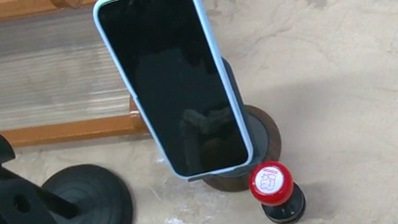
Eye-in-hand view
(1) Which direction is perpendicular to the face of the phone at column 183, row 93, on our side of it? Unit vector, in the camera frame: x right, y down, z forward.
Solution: x=-0.18, y=0.42, z=-0.89
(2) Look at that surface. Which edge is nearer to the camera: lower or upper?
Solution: upper
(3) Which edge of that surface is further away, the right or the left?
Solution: left
